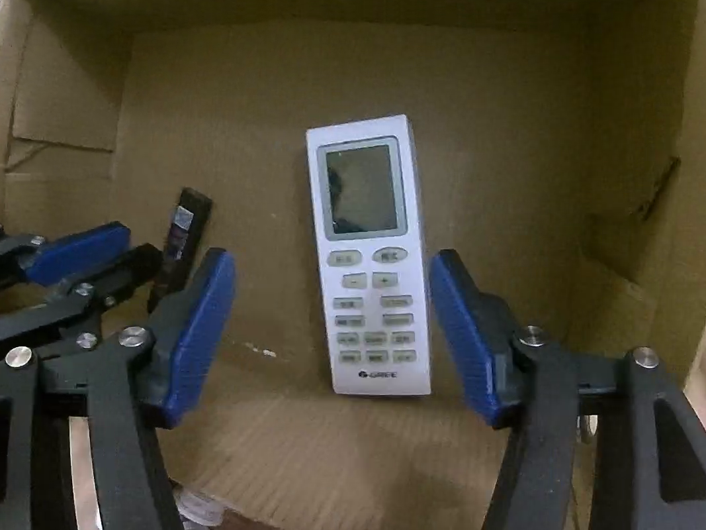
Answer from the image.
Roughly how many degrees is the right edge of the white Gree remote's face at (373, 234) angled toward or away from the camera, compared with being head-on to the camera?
12 deg toward

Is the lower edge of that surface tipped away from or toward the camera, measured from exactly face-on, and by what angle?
6 deg away

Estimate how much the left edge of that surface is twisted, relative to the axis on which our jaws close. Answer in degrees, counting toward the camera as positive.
-18

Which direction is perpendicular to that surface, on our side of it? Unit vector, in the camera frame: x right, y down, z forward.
x=-0.26, y=0.18, z=-0.95

